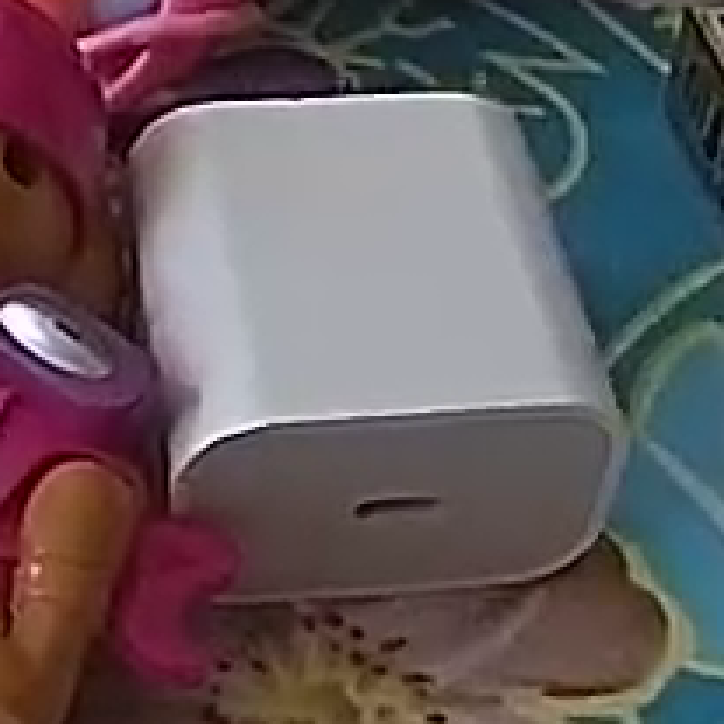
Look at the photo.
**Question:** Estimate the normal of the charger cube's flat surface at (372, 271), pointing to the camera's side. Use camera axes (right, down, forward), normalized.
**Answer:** [0.10, -0.65, -0.75]

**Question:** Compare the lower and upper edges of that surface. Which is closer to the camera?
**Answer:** Lower

